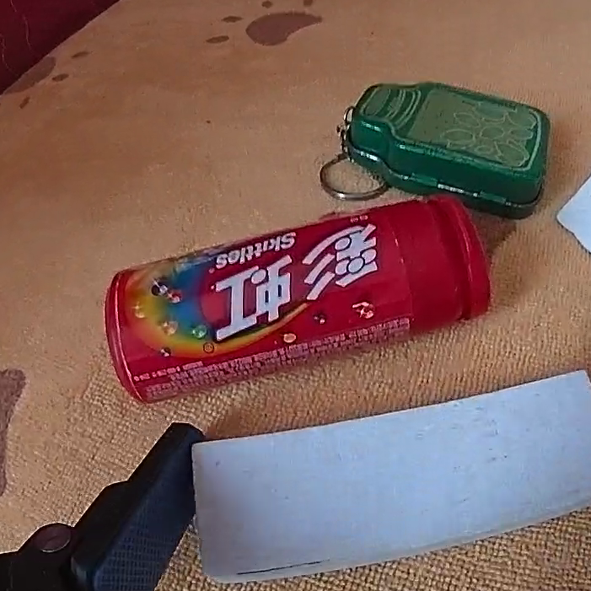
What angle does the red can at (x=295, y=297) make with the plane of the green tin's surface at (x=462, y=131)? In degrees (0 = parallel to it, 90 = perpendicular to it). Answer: 2 degrees
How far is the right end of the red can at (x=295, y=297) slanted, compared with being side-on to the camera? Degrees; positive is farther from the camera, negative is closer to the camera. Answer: 1
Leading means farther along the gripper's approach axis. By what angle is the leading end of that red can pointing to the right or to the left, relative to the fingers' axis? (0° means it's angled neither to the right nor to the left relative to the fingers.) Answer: right by 74 degrees
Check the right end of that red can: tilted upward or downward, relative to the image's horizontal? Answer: up
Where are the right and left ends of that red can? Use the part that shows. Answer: (x=483, y=247) and (x=108, y=348)
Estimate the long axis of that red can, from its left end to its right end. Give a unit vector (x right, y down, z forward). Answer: x=0.97, y=-0.26, z=0.01
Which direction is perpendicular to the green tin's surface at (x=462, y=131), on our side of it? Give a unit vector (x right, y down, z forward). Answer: x=-0.10, y=-0.56, z=-0.82
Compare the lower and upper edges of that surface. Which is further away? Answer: upper
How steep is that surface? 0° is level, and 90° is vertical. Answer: 3 degrees
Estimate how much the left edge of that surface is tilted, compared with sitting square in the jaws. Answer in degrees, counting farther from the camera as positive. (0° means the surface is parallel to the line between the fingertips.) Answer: -4
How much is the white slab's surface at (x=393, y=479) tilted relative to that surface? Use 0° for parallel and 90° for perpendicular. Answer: 3 degrees
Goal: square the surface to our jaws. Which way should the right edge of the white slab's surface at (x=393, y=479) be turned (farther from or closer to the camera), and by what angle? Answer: 0 degrees
